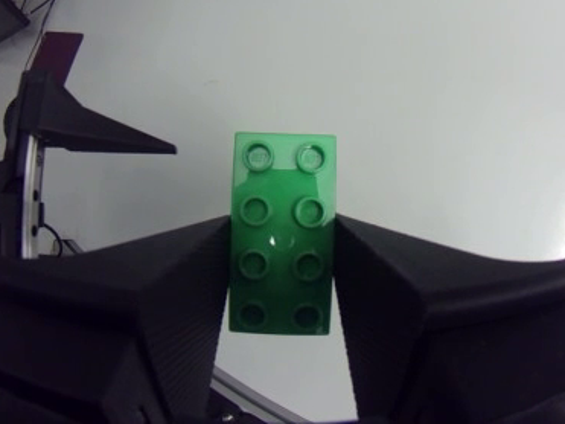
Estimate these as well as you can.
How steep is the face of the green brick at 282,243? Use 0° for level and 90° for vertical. 25°.
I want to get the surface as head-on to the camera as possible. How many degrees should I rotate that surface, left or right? 0°.
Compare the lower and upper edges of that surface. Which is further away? The lower edge.
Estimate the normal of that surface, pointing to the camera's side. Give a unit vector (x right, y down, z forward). x=0.00, y=0.08, z=-1.00
